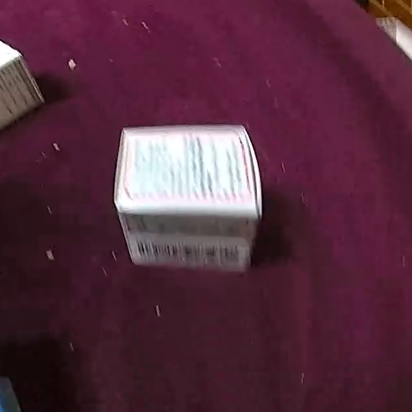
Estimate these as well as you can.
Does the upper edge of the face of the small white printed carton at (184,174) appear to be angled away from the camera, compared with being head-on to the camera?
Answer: Yes.
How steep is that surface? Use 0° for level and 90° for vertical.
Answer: 3 deg.
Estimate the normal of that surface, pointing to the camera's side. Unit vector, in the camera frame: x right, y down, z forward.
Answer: (0.00, -0.57, -0.82)
